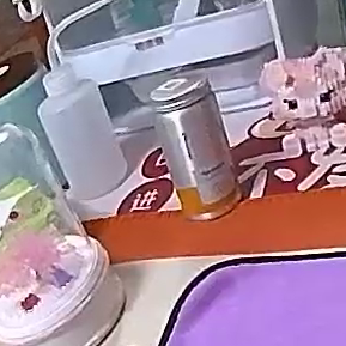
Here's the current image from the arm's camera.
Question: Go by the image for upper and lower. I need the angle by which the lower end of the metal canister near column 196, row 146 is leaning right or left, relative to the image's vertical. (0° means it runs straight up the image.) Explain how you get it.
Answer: Ends: lower column 218, row 216; upper column 176, row 76
Result: right by 17 deg

